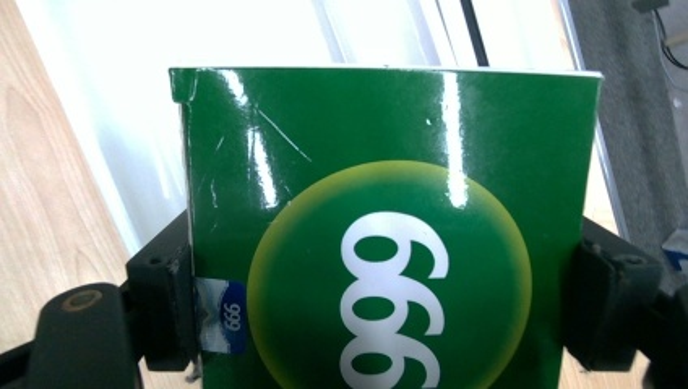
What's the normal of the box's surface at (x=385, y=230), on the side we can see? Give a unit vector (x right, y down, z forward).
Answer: x=0.00, y=0.19, z=-0.98
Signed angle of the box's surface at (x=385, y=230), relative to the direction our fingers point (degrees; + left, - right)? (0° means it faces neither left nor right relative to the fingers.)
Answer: 0
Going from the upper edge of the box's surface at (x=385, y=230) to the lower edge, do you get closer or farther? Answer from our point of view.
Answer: Farther.
